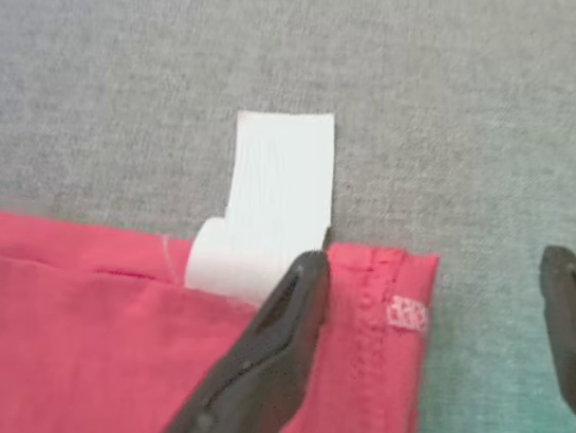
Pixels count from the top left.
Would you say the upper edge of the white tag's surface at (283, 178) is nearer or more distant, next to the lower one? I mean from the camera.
More distant
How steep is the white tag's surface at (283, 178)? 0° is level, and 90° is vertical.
1°
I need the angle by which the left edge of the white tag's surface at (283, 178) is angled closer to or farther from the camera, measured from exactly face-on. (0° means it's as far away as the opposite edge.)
Farther by 9°
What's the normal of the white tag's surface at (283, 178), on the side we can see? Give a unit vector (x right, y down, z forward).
x=-0.13, y=-0.46, z=-0.88
